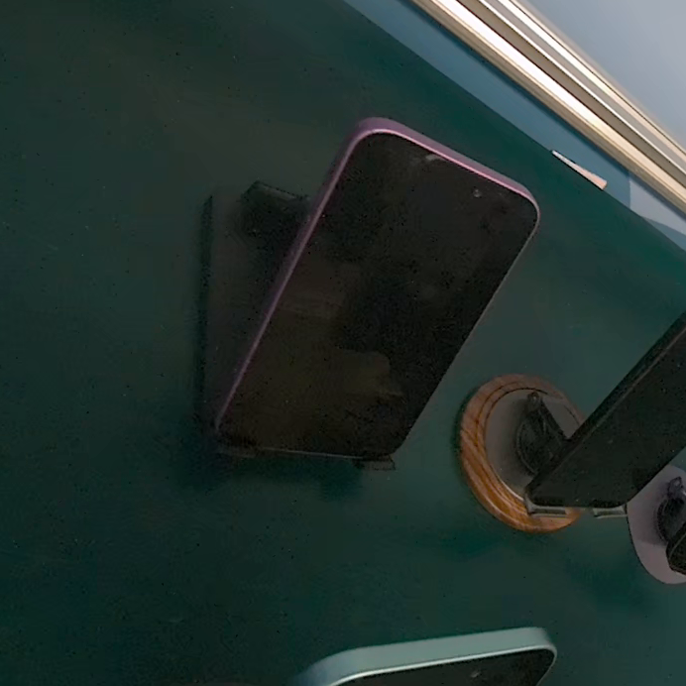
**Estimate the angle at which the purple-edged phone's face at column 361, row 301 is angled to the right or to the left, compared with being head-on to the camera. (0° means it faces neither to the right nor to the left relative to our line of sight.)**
to the right by 8°

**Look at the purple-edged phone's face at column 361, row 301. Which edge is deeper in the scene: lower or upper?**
the lower edge

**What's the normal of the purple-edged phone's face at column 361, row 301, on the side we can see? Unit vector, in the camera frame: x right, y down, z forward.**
[0.10, 0.64, -0.76]

